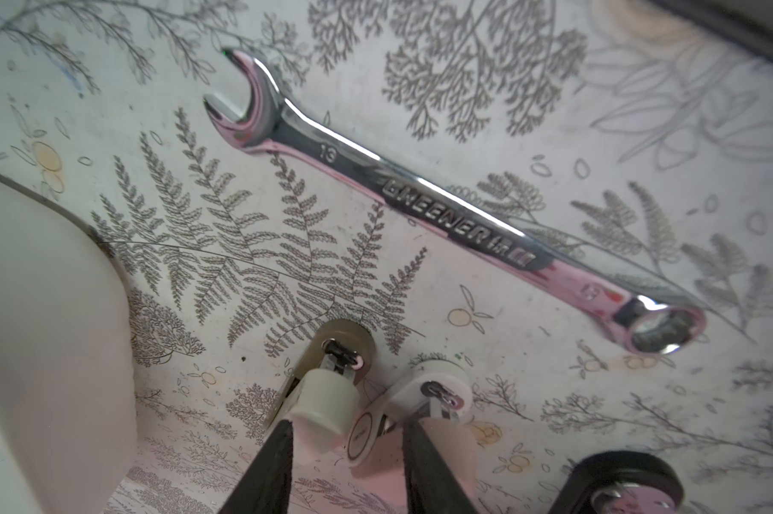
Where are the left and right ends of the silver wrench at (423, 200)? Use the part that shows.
(207, 84) and (688, 346)
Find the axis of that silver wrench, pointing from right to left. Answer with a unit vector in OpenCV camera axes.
x=-0.89, y=-0.45, z=-0.09
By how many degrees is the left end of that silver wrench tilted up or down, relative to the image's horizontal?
29 degrees up
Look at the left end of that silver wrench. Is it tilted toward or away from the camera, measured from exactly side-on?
toward the camera
